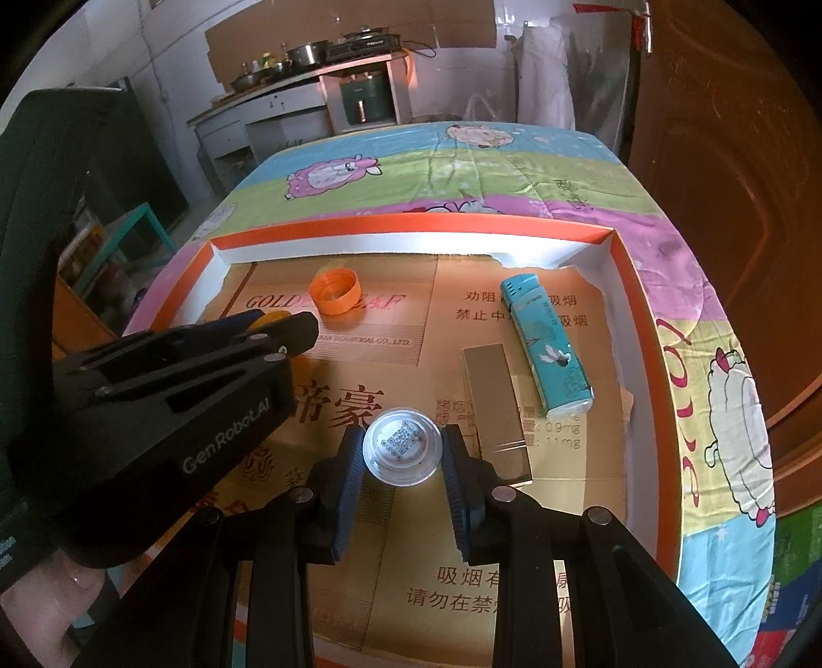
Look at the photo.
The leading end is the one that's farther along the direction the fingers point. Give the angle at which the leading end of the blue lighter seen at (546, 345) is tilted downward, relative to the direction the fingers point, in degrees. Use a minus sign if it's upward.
-38
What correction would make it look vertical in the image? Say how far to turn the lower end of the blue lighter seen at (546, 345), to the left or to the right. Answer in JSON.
{"turn": "left", "degrees": 23}
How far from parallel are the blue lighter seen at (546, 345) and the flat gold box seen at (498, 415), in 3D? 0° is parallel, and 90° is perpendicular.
5 degrees
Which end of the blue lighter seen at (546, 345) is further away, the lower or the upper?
Upper
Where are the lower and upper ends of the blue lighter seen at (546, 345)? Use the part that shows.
(574, 417) and (514, 275)
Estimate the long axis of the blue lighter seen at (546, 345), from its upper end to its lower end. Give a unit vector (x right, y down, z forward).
x=0.11, y=0.76, z=-0.64
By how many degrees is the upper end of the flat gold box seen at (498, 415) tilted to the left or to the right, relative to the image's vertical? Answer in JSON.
{"direction": "left", "degrees": 11}
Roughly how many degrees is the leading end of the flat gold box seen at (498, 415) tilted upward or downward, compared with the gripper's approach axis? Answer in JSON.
{"direction": "up", "degrees": 43}
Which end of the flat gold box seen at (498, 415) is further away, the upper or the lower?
Upper
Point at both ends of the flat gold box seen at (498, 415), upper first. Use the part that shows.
(483, 344) and (510, 486)
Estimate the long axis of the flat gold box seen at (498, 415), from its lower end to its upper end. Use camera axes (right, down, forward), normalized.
x=-0.08, y=-0.81, z=0.58
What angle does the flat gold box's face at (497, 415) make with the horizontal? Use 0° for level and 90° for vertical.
3 degrees
